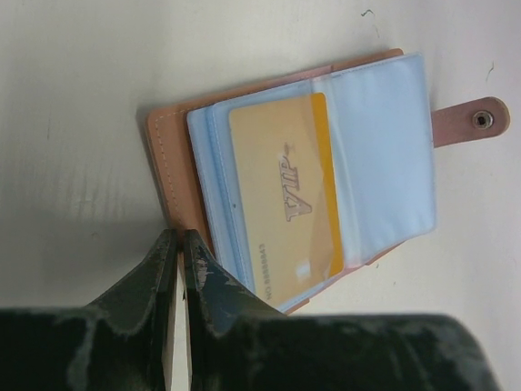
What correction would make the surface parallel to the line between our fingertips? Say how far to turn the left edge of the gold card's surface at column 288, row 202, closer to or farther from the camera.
turn it farther from the camera by 29°
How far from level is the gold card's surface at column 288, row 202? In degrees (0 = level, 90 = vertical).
1°
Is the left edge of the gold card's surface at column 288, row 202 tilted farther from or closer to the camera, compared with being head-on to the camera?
closer to the camera
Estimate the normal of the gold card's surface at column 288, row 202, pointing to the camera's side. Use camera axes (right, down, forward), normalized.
(0.64, 0.08, -0.76)
